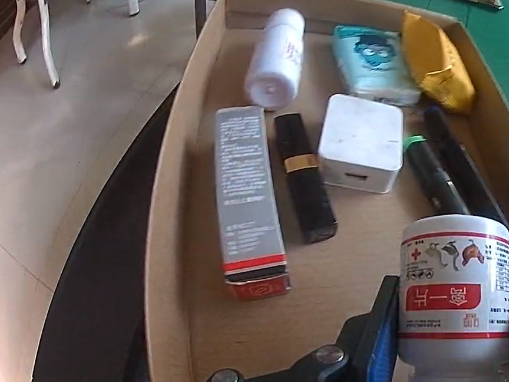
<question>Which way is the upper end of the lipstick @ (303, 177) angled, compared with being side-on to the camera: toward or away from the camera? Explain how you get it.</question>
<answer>Ends: upper (286, 113); lower (324, 241)
Axis, lower to upper (right, down, forward): x=-0.20, y=-0.85, z=0.49
Result: away</answer>
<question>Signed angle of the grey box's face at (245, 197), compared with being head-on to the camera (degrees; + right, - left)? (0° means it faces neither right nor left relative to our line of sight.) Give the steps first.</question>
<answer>Normal (right, down, forward): x=-0.06, y=-0.52, z=-0.85
Result: -6</answer>
